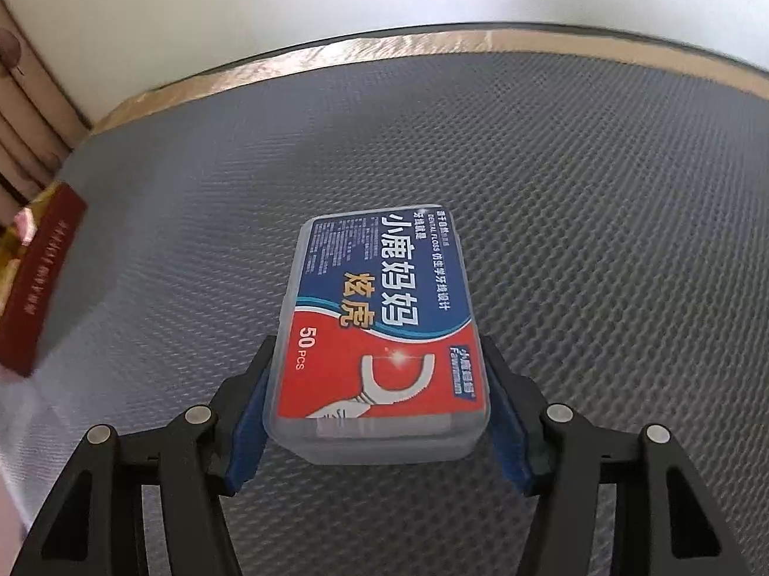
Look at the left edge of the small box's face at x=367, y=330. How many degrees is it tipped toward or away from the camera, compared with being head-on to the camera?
9° away.
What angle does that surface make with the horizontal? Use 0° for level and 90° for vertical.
14°.
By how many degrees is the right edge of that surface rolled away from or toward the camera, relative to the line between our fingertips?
7° toward.
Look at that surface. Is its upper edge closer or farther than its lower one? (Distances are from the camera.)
Farther.
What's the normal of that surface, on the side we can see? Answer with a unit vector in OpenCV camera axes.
x=-0.10, y=-0.63, z=-0.77
